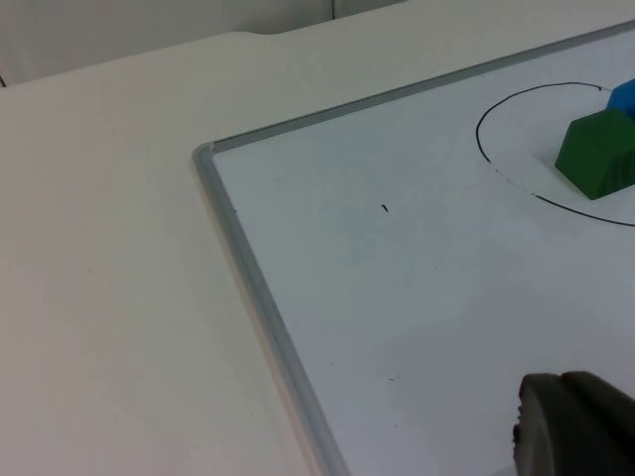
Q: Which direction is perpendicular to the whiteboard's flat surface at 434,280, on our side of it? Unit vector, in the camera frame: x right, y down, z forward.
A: x=-0.05, y=-0.67, z=-0.74
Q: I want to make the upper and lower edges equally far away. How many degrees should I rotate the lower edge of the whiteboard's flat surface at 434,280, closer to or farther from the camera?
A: Turn it 38 degrees farther from the camera.
